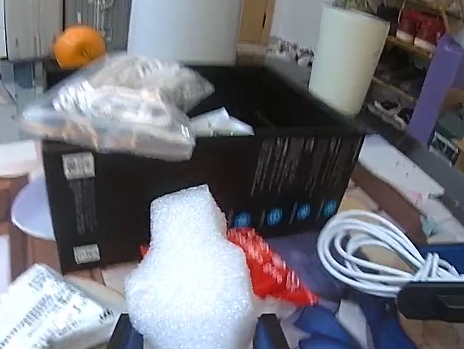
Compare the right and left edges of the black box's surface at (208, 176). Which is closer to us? left
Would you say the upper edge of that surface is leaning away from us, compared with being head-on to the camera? nope
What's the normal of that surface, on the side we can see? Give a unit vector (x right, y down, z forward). [0.41, 0.53, -0.74]
